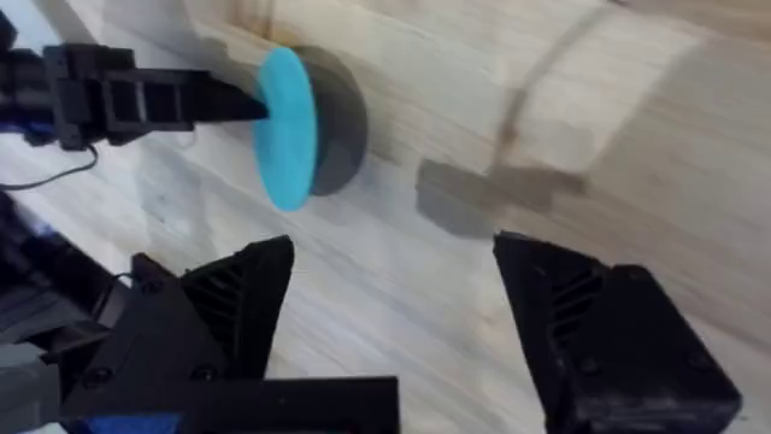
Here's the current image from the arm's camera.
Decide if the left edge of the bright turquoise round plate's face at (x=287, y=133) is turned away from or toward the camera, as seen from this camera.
away
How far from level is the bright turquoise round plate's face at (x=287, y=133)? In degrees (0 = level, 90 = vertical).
24 degrees
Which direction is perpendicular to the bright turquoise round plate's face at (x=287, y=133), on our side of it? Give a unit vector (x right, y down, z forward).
x=-0.80, y=0.14, z=-0.59
